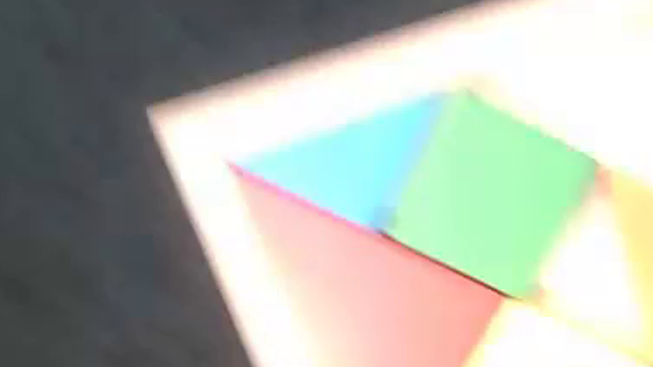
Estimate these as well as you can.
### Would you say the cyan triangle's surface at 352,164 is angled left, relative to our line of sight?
Yes.

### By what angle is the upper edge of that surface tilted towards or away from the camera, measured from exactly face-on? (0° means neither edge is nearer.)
3° towards the camera.

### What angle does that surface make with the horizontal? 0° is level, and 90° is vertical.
2°.

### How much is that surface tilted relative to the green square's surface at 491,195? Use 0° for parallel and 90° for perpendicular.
1°.

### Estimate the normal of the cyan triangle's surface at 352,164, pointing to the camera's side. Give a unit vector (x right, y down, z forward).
[-0.23, 0.07, -0.97]

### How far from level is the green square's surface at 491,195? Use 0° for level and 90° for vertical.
3°.

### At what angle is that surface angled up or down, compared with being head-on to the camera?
4° down.

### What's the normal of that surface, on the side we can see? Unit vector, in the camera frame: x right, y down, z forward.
[-0.21, 0.05, -0.98]

